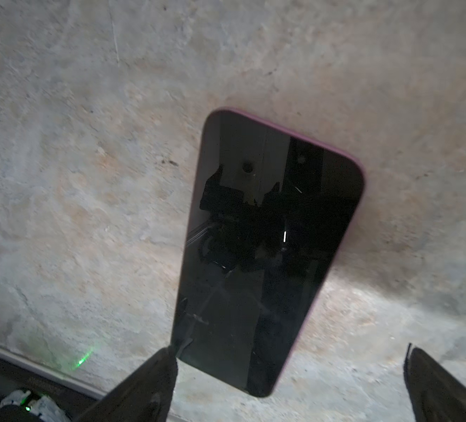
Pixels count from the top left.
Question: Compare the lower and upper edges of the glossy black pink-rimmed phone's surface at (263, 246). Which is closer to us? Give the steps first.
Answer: Normal (right, down, forward): (-0.40, 0.29, -0.87)
Result: The upper edge

